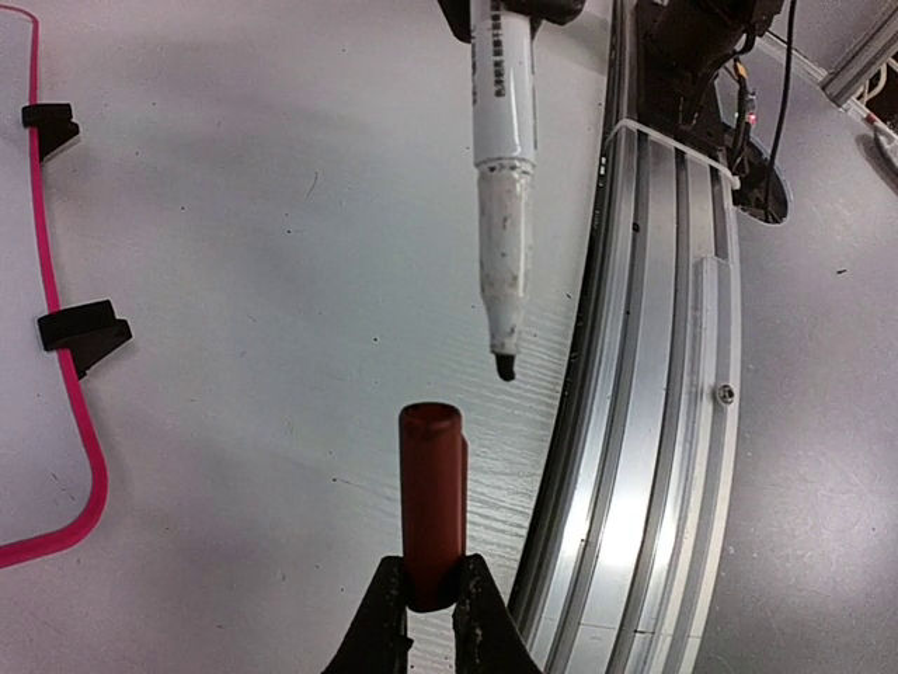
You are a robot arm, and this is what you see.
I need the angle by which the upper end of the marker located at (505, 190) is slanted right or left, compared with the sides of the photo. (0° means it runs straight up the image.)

0°

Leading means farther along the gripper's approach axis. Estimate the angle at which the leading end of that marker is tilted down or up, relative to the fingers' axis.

Up by 72°

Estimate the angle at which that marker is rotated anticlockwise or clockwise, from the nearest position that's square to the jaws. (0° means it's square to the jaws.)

0°

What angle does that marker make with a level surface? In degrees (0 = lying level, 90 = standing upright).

28°

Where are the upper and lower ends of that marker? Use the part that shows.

(499, 0) and (502, 379)

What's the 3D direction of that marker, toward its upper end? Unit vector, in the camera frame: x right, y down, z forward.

x=0.00, y=-0.99, z=-0.15

